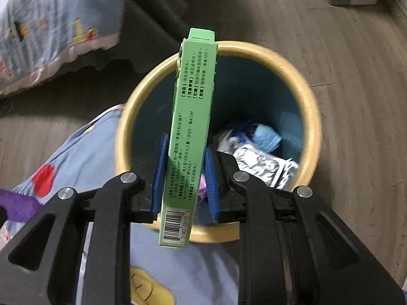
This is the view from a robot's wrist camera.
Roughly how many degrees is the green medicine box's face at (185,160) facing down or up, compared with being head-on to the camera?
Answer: down by 21°
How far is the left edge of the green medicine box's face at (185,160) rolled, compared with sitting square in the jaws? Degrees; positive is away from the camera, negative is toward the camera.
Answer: -1
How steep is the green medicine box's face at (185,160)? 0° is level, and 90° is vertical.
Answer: 39°
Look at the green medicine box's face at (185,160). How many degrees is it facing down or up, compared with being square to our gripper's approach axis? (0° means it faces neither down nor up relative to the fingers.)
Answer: up by 13°
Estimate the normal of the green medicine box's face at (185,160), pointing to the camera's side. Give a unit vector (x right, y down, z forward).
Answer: x=0.12, y=0.32, z=-0.94
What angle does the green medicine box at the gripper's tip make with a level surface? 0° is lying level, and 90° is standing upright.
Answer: 27°
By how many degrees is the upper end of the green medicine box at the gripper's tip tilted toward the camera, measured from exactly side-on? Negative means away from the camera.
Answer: 20
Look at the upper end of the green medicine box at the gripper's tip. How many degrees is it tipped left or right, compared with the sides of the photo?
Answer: right by 8°
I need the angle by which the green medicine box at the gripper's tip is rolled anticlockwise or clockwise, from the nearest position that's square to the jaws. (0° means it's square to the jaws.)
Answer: clockwise by 8°
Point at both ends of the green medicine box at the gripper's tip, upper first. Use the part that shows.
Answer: (202,29) and (170,247)
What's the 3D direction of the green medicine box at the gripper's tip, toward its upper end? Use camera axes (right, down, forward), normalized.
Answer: x=0.15, y=-0.94, z=-0.31
